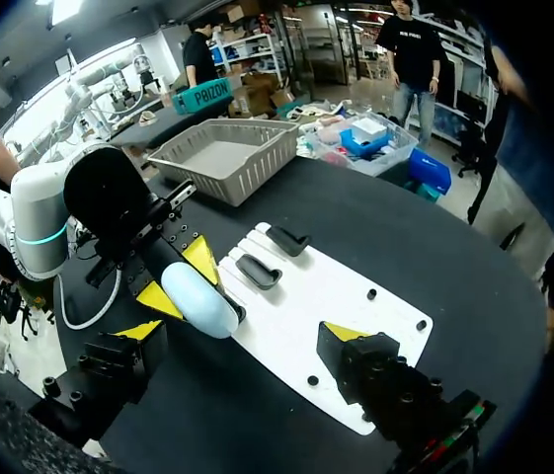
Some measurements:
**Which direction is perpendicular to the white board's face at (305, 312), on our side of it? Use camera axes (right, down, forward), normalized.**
[-0.14, -0.62, -0.77]

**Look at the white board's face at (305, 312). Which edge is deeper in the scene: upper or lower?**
the upper edge

